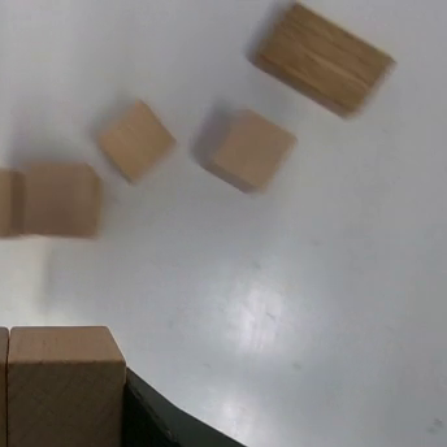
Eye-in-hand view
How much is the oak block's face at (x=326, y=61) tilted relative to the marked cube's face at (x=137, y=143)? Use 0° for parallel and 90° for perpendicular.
0°
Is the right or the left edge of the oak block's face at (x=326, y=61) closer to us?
the left edge
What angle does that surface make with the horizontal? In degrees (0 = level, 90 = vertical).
0°
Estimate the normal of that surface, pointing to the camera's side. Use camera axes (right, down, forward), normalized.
[0.18, 0.01, -0.98]
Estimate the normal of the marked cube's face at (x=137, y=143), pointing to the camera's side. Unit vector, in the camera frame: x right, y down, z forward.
[0.18, 0.00, -0.98]
